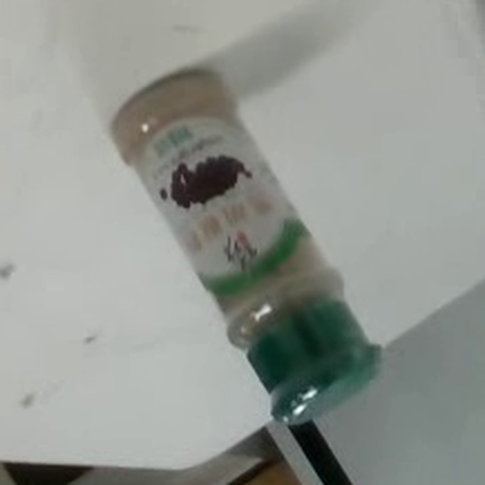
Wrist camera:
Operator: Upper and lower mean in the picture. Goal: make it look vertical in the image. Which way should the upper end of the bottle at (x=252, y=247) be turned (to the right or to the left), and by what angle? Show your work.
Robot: Ends: upper (x=156, y=83); lower (x=342, y=402)
Result: turn it to the right by 30°
